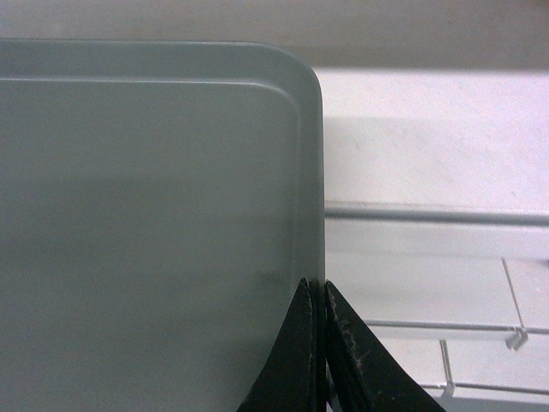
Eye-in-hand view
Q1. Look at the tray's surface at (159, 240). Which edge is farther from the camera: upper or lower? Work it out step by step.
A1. Normal (right, down, forward): (-0.02, -0.53, -0.85)
Result: Upper.

